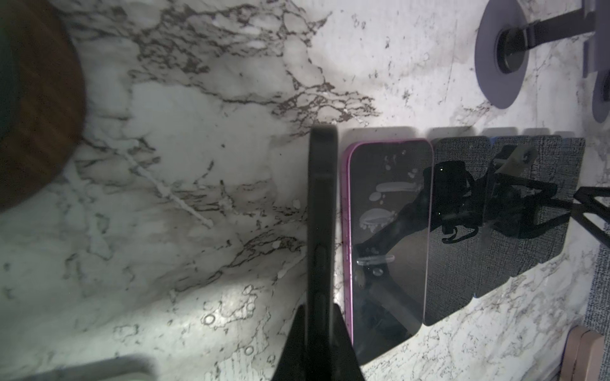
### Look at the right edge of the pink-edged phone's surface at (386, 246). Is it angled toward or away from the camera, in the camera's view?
Away.

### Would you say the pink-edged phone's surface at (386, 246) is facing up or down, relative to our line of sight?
Down.

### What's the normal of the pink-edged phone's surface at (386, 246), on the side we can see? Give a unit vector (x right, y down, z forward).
[0.39, 0.15, -0.91]

